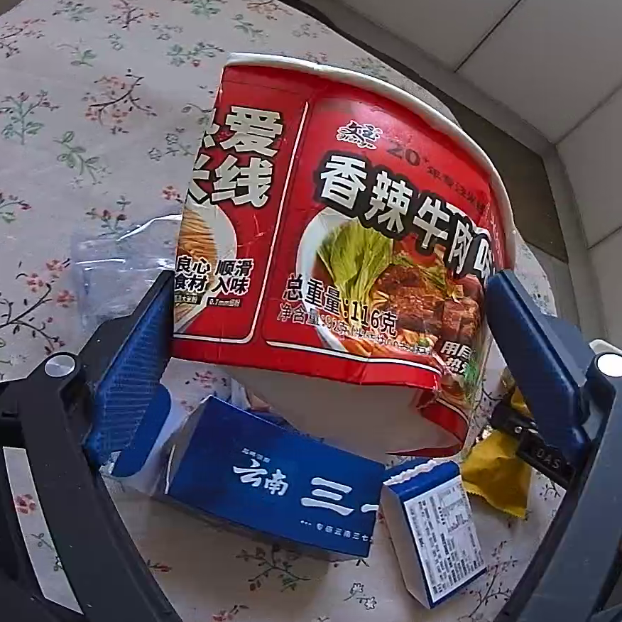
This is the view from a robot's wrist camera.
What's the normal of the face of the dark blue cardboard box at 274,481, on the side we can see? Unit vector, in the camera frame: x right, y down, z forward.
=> x=0.44, y=-0.34, z=-0.83
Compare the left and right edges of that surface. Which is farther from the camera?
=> Right.
